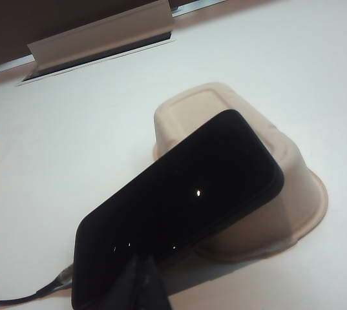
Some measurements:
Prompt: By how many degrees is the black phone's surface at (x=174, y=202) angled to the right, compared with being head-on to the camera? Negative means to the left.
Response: -39

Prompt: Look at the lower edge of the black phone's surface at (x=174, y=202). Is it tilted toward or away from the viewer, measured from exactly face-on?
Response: toward

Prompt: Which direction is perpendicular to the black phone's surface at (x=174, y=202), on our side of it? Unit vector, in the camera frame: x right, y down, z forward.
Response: x=-0.58, y=-0.52, z=-0.63

